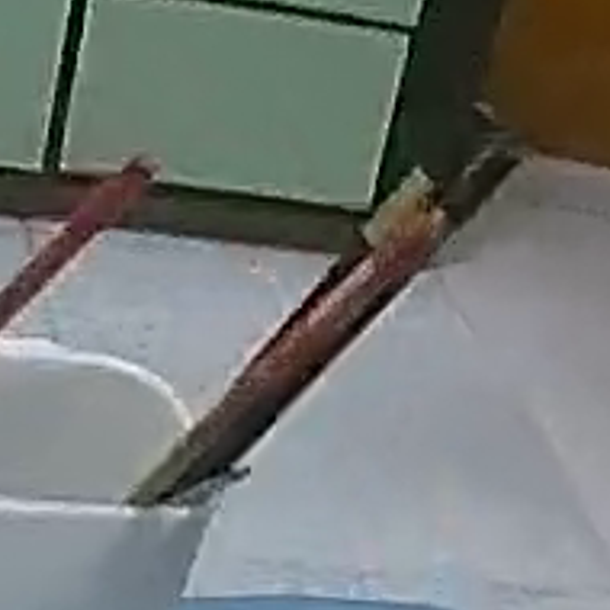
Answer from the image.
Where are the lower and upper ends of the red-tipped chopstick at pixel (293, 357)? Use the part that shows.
(146, 514) and (441, 202)
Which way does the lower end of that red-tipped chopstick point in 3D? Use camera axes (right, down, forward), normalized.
x=-0.67, y=0.72, z=0.20
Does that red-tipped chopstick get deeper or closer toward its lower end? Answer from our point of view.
Deeper
